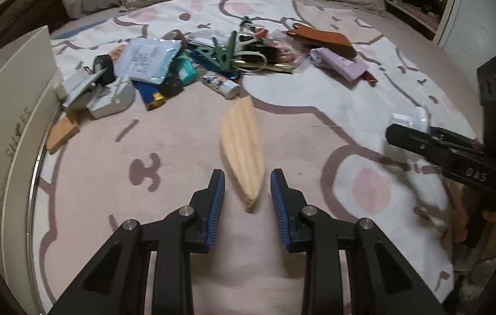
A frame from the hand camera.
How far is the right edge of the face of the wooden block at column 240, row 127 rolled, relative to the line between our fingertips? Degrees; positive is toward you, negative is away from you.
-8
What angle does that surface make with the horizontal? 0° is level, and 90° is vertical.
5 deg
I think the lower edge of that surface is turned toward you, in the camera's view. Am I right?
yes
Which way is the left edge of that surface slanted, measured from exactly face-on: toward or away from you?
toward me
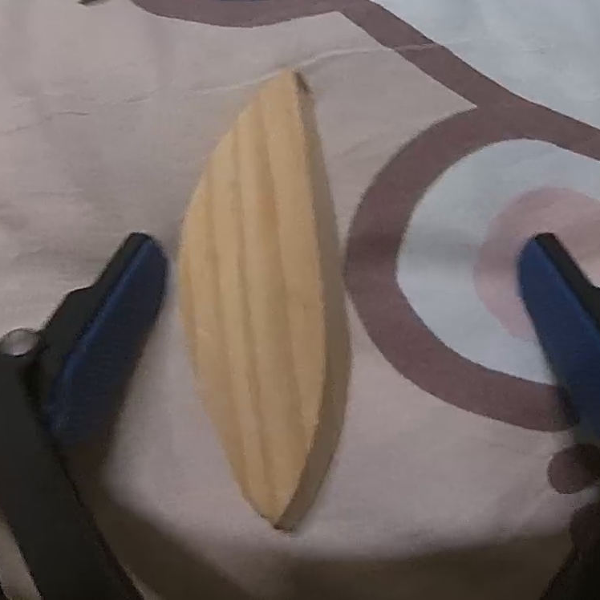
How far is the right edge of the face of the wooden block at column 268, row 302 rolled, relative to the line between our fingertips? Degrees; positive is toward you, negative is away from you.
2
